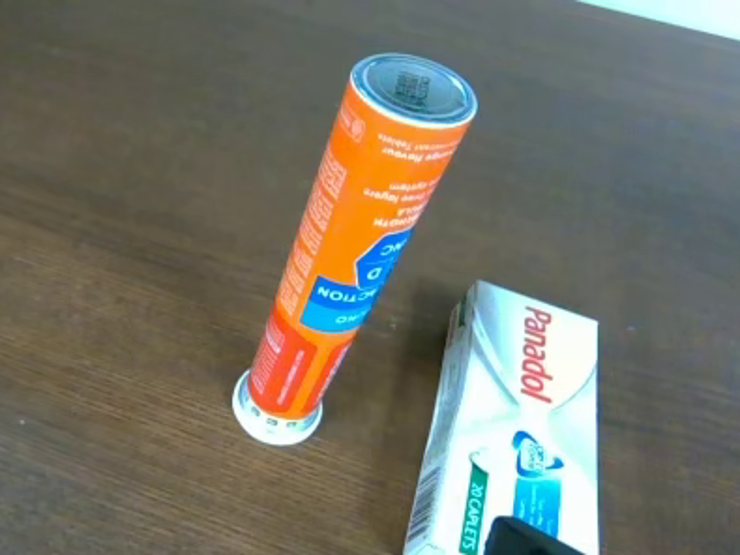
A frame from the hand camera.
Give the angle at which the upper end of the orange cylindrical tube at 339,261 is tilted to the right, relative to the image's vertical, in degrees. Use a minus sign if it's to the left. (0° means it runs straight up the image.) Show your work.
Ends: upper 429,61; lower 258,438
Result: 24
